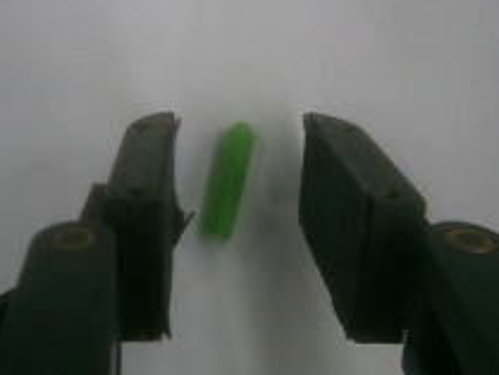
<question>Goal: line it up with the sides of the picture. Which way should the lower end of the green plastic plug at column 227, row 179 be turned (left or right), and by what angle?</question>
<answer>Turn it right by 14 degrees</answer>
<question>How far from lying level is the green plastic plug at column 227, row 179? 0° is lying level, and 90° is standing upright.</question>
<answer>1 degree</answer>
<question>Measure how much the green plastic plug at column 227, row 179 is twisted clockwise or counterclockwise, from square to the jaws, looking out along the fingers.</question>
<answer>Clockwise by 15 degrees</answer>
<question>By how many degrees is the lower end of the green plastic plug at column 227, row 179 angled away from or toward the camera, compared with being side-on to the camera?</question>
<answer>Away from the camera by 3 degrees</answer>
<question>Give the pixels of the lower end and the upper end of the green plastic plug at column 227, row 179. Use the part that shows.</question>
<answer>column 212, row 238 and column 241, row 121</answer>
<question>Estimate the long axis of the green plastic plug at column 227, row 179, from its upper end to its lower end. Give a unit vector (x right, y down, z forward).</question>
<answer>x=-0.24, y=0.97, z=0.05</answer>
